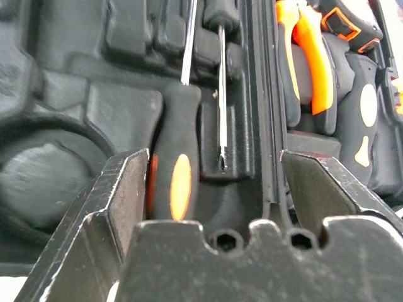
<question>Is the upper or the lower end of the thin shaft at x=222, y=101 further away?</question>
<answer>upper</answer>
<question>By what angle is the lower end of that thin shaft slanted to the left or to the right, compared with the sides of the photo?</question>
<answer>0 degrees</answer>
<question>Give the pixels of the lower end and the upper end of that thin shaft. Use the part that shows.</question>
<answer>x=223, y=171 and x=222, y=25</answer>
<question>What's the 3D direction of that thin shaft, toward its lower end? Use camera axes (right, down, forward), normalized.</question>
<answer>(-0.02, 0.98, -0.20)</answer>
